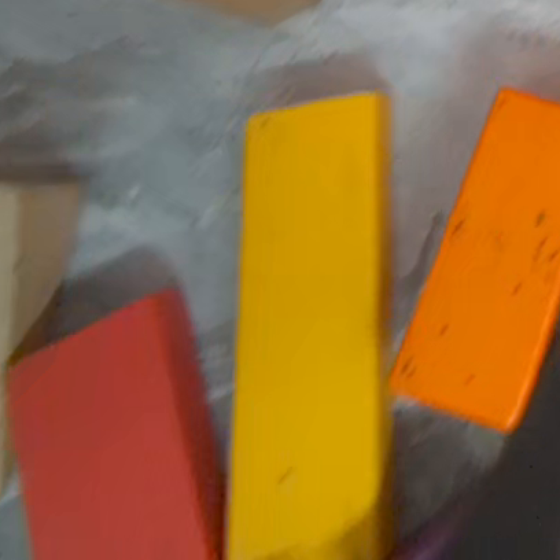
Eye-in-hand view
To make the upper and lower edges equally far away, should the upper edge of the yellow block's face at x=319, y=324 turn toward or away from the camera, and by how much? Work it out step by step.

Normal (right, down, forward): [-0.34, 0.06, -0.94]
Result: Turn it away from the camera by 6 deg

